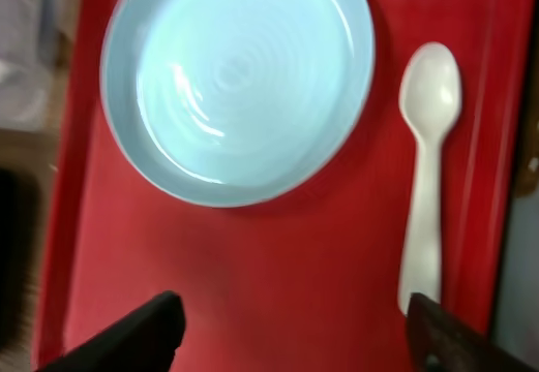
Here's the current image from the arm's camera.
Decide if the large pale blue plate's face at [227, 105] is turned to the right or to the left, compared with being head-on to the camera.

Left.

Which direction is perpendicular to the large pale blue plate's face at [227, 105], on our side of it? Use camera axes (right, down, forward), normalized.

x=-0.30, y=-0.03, z=-0.95

